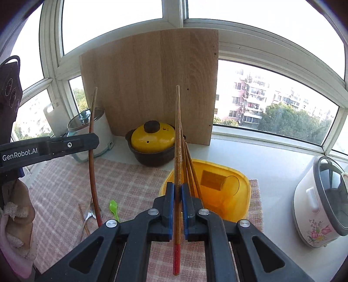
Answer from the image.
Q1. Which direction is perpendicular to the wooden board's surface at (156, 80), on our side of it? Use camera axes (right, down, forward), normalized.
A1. x=-0.23, y=0.55, z=-0.80

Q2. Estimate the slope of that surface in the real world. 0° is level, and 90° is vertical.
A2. 86°

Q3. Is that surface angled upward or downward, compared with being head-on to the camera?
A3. downward

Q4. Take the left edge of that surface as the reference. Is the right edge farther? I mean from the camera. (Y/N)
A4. N

